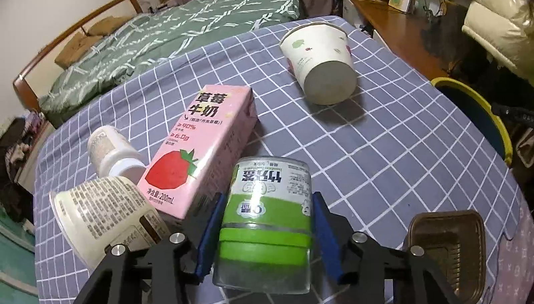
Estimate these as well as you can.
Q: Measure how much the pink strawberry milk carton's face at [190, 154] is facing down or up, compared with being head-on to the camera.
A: Up by 40 deg.
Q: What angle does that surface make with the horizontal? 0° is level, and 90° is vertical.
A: 3 deg.
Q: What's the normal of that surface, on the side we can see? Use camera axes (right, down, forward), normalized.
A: [-0.06, -0.61, -0.79]
